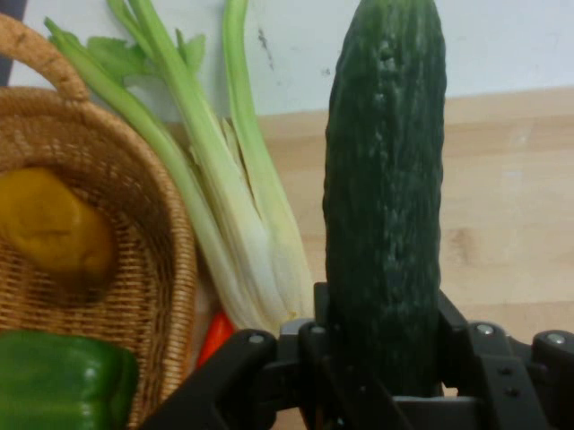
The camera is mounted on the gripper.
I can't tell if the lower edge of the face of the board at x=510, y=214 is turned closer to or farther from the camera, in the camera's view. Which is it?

Closer

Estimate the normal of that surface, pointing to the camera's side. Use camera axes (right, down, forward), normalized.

(-0.16, -0.29, -0.94)

